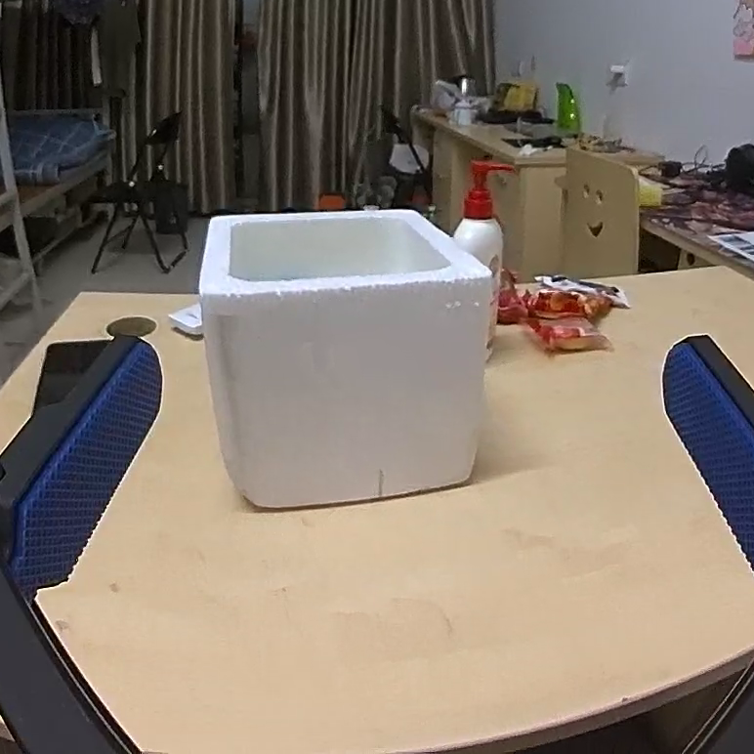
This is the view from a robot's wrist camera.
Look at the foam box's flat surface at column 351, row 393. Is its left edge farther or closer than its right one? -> closer
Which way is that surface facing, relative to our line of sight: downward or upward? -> down
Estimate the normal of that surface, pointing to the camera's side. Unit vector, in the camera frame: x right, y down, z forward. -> (0.23, 0.48, -0.85)
